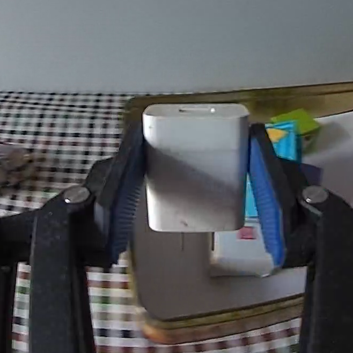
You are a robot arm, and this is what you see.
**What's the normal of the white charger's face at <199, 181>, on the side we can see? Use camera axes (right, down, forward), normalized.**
[-0.11, 0.61, -0.78]

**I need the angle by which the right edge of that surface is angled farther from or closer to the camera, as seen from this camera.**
4 degrees closer

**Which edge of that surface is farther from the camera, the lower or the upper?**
lower

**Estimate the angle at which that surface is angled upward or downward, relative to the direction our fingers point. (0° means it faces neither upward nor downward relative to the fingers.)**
0 degrees

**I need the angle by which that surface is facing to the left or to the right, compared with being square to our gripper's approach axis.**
4 degrees left

